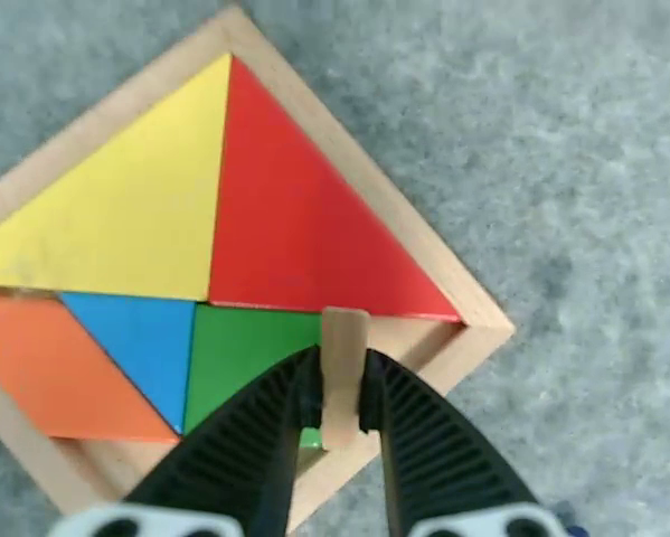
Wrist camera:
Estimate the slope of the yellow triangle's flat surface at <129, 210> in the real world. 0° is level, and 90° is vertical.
1°
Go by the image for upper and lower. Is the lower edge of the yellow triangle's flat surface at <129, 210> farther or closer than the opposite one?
closer
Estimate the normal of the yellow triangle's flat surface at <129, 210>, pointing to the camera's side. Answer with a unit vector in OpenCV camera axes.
(-0.01, -0.09, -1.00)
